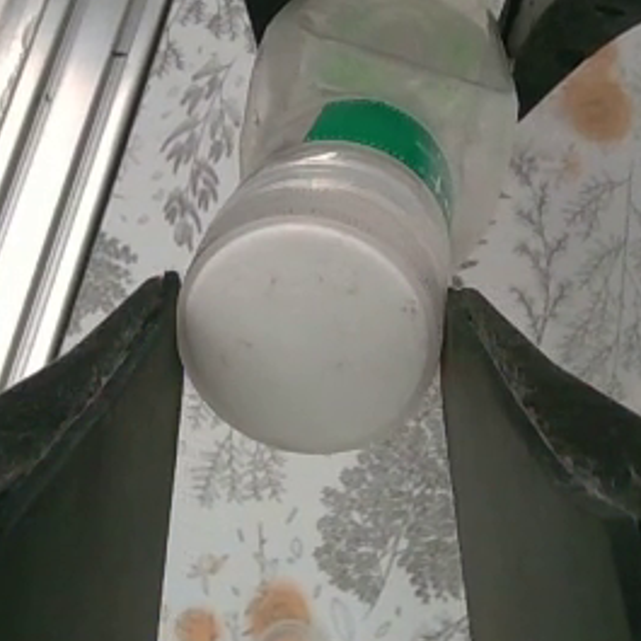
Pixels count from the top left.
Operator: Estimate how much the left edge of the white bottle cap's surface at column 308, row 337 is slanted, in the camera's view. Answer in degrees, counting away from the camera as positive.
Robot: 6
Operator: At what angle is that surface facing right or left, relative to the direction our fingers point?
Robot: Left by 5°.
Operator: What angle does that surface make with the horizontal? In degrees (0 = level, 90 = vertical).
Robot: 39°.
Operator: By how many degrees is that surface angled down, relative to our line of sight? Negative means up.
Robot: 29
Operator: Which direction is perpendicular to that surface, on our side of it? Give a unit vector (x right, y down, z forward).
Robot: x=-0.08, y=0.46, z=-0.88
